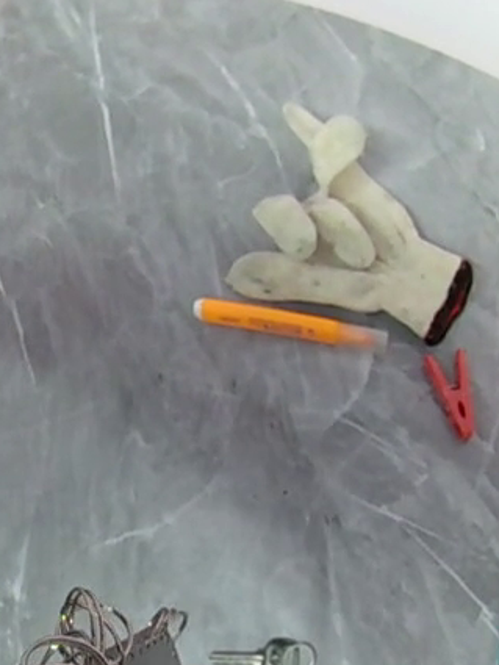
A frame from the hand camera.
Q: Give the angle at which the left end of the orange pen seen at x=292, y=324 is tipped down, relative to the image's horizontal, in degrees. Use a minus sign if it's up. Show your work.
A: Ends: left x=194, y=308; right x=387, y=343
Result: -10
